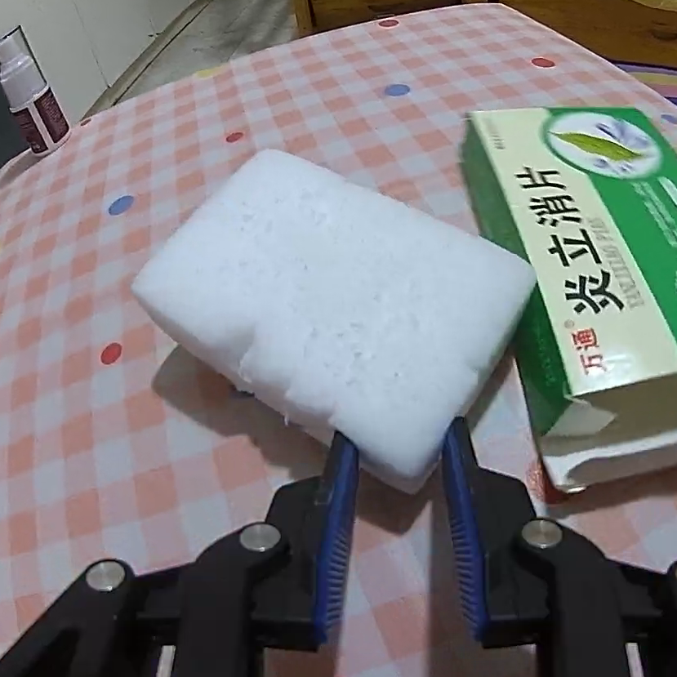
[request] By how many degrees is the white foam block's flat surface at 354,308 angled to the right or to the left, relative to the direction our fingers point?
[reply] Left by 1°
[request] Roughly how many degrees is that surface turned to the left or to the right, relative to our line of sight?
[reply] Left by 5°
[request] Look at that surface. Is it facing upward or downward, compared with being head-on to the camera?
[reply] Up
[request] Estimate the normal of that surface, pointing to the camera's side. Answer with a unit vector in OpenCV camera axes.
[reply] (-0.10, -0.45, -0.89)
